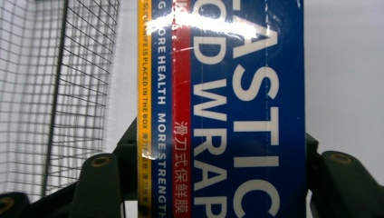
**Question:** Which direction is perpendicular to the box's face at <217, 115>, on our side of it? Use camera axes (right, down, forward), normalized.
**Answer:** [-0.02, 0.02, -1.00]

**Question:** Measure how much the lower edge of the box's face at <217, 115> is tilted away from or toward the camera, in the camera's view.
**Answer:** 3 degrees away from the camera.

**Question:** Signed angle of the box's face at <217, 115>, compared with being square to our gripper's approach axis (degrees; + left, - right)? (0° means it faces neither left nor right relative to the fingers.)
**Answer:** 2

